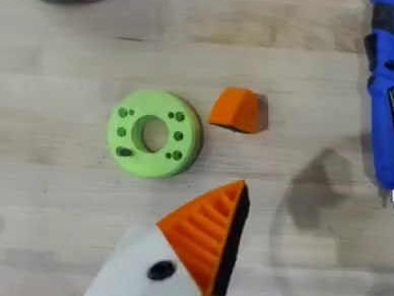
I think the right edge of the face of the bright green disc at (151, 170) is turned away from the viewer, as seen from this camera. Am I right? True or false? False.
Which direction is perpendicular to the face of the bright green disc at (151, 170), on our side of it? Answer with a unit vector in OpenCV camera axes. (-0.36, -0.04, -0.93)
